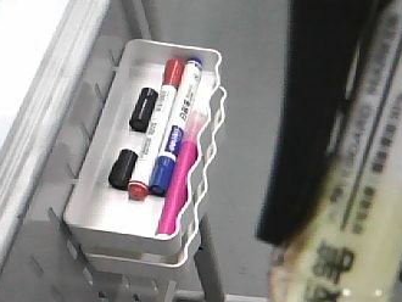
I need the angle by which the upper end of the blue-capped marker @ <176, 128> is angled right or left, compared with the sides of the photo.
Right by 17°.
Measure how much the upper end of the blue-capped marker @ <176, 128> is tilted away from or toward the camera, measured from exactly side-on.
Away by 43°.
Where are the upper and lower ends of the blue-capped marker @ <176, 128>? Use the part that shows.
<197, 59> and <155, 194>
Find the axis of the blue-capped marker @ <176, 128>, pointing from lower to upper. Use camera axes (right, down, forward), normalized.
[0.21, -0.73, 0.65]
